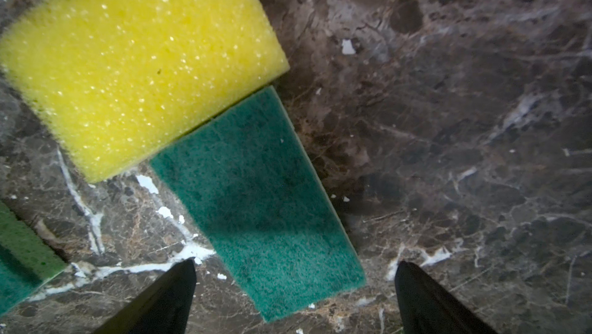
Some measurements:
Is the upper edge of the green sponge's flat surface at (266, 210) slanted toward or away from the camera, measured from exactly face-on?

toward

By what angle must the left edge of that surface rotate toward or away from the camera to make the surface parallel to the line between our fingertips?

turn it 1 deg toward the camera

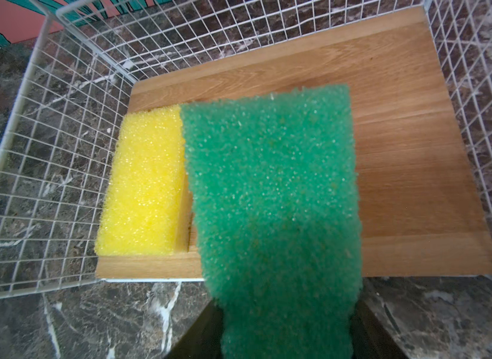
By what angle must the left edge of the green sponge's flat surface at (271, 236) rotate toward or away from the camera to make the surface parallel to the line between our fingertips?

turn it 2 deg toward the camera

